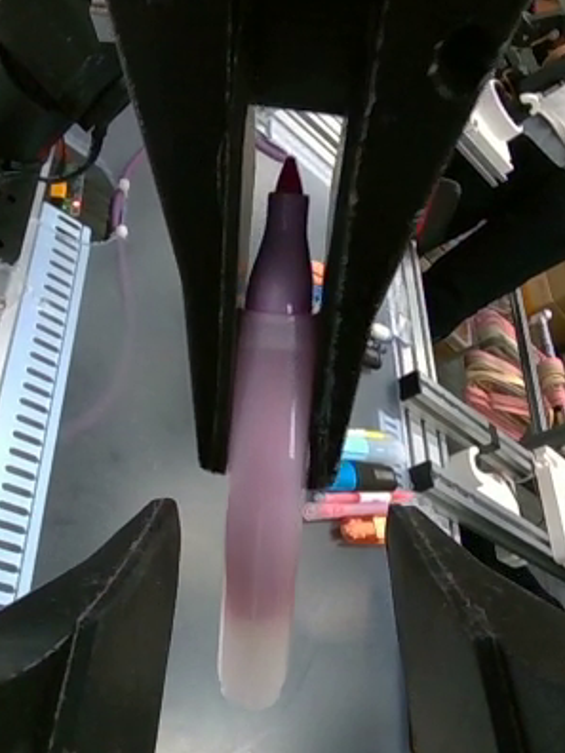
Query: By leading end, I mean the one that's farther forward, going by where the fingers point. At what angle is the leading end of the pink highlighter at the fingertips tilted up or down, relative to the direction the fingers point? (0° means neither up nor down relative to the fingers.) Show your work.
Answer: Ends: upper [291, 158]; lower [247, 708]
Axis, lower to upper (right, down, forward): (0.08, -0.98, -0.20)
Fingers: (0.02, -0.73, 0.69)
Result: up by 55°
